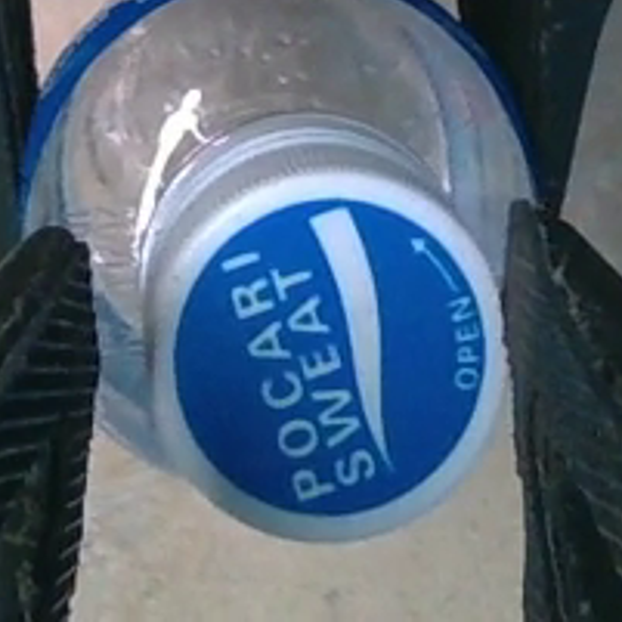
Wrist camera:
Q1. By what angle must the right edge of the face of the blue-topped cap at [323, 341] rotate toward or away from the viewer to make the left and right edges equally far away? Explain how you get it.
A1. Normal (right, down, forward): (0.13, 0.32, -0.94)
Result: Turn it 8° toward the viewer

